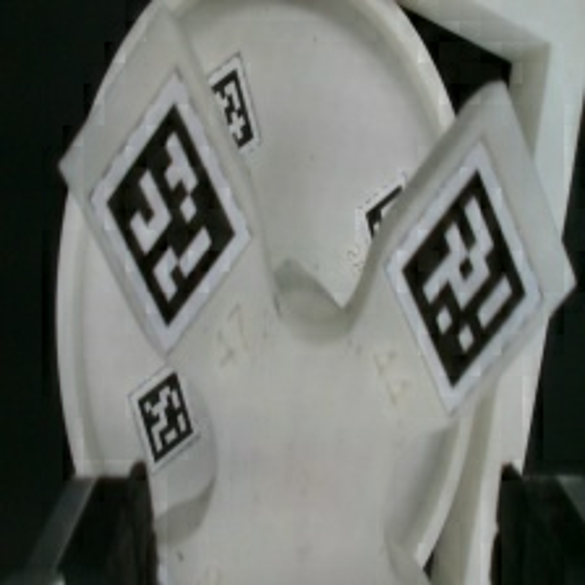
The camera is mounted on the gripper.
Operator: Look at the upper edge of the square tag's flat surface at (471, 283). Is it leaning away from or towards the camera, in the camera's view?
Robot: towards the camera
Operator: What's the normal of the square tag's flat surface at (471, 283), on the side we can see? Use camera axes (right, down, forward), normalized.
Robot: (0.00, 0.22, -0.98)
